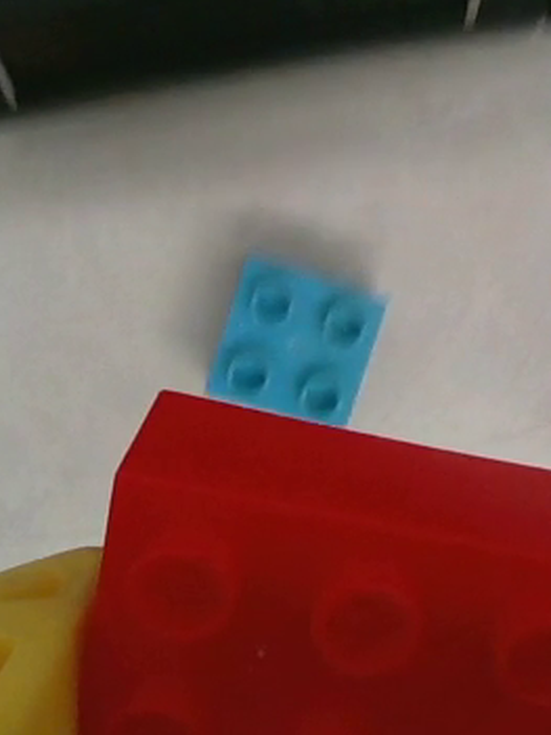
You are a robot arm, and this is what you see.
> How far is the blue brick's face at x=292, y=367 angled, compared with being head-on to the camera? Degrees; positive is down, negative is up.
10
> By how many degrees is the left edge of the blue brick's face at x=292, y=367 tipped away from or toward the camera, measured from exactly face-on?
6° toward the camera.
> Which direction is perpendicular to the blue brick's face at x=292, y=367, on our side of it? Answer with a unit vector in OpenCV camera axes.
(0.08, 0.18, -0.98)
